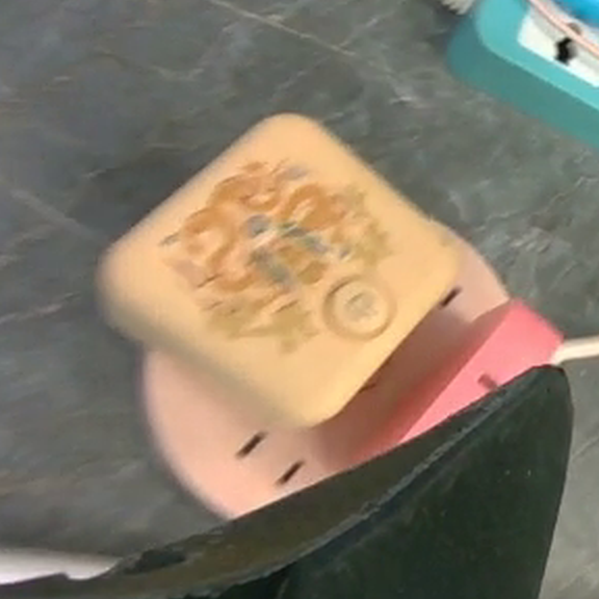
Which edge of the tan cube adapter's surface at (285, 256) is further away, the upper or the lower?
Upper.

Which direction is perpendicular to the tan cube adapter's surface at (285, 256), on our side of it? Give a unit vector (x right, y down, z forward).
[0.12, -0.11, -0.99]

